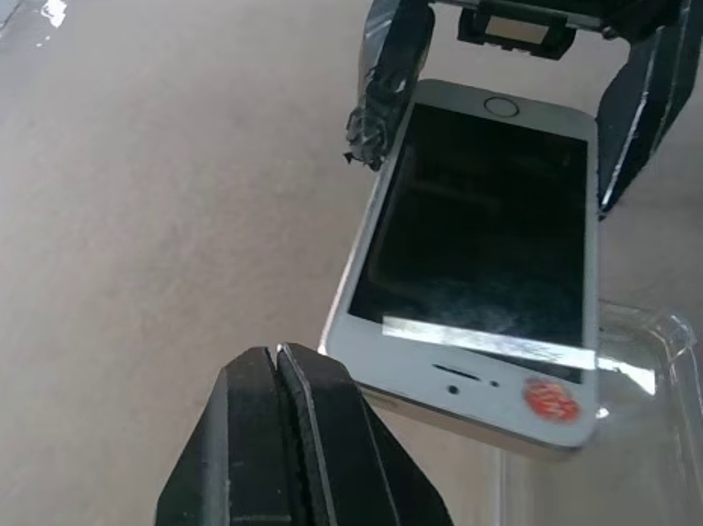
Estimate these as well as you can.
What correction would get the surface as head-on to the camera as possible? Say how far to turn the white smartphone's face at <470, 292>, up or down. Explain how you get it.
Normal (right, down, forward): [0.15, -0.64, -0.75]
Result: turn it 39° down
